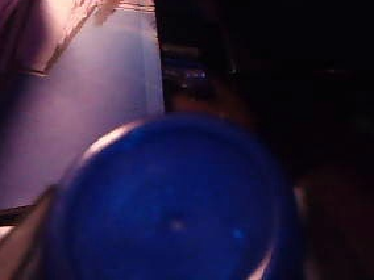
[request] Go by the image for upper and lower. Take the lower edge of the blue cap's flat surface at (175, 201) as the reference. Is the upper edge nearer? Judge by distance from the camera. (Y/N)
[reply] N
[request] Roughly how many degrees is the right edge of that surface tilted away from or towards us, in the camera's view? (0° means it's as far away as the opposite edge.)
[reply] towards us by 2 deg
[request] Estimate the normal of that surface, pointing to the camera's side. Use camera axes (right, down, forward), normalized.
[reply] x=-0.01, y=-0.50, z=-0.86
